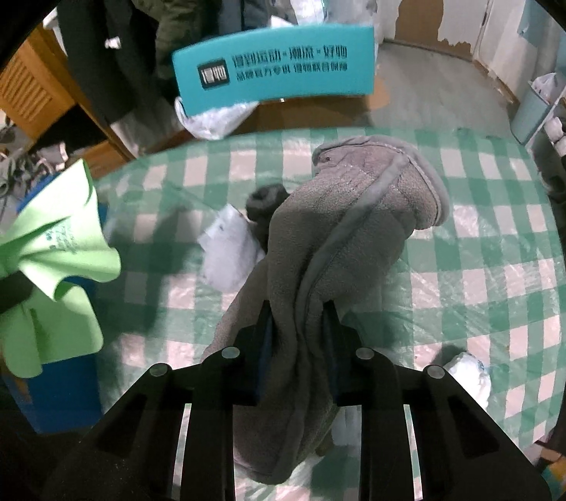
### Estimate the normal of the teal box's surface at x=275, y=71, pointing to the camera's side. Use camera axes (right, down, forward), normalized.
x=0.00, y=0.79, z=-0.61

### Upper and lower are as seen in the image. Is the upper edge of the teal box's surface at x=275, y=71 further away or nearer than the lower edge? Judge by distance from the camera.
nearer

